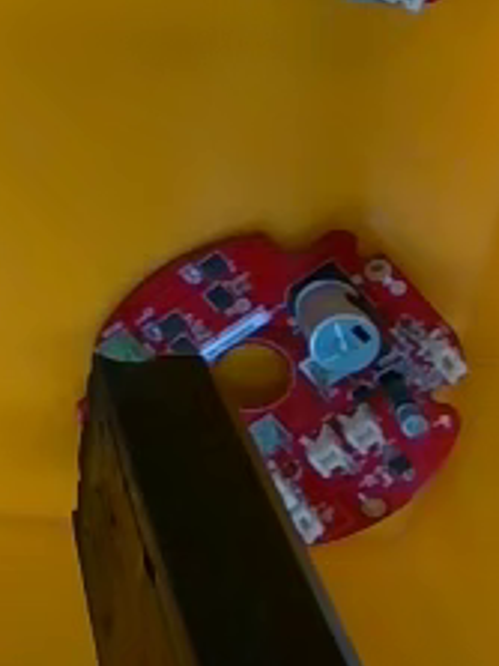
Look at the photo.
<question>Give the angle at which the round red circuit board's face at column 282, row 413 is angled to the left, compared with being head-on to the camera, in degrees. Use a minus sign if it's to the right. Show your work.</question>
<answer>Normal (right, down, forward): (0.17, 0.57, -0.80)
Result: -13</answer>
